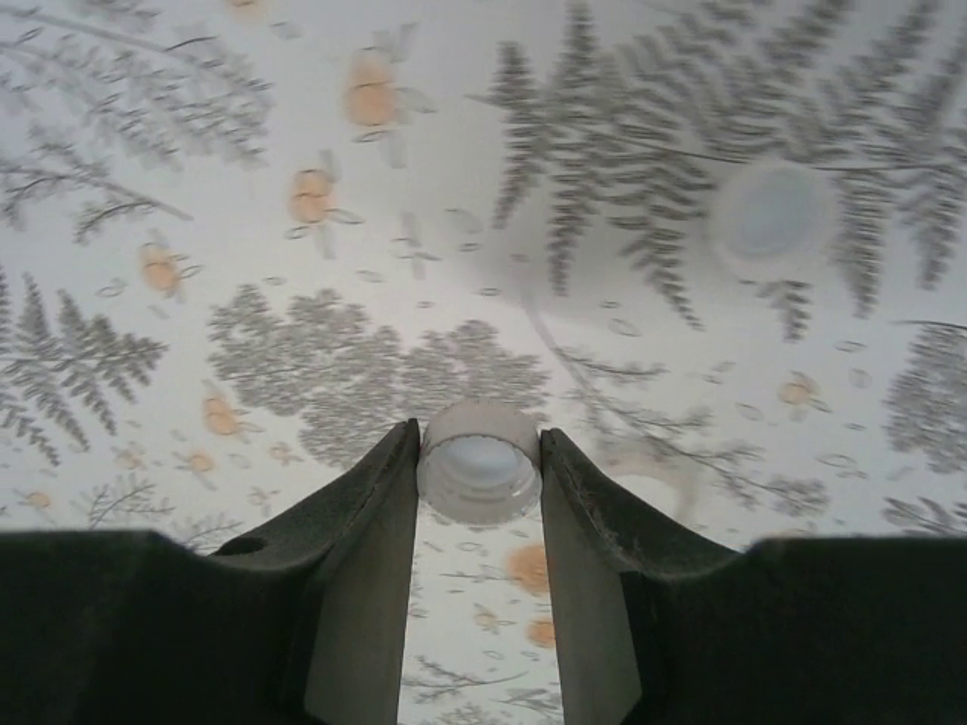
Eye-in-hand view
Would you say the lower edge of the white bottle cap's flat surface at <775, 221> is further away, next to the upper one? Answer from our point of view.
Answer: yes
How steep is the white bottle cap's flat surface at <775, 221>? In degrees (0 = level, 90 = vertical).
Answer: 0 degrees
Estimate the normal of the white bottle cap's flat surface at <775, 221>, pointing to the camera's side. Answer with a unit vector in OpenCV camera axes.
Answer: x=-0.14, y=0.48, z=-0.87
